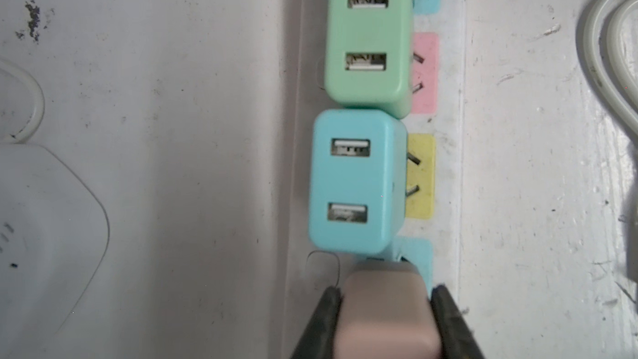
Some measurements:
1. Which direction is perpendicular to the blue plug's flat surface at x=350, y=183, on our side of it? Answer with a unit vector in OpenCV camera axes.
x=-0.36, y=0.07, z=-0.93
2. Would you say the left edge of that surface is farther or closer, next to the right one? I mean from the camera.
Farther.
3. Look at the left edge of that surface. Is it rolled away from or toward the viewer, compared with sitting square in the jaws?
Away.
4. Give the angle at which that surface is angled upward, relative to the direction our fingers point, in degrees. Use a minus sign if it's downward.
32
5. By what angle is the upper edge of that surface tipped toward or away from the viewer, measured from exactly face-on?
Toward by 5°.
